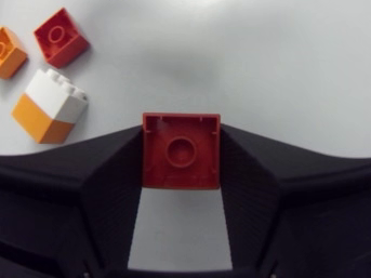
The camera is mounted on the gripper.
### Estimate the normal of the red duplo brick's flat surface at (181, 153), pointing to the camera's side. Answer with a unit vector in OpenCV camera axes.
(-0.06, 0.06, -1.00)

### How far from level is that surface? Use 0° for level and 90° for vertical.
4 degrees

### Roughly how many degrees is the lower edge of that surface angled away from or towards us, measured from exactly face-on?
7 degrees away from us

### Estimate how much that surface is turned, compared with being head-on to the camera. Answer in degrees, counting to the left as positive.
5

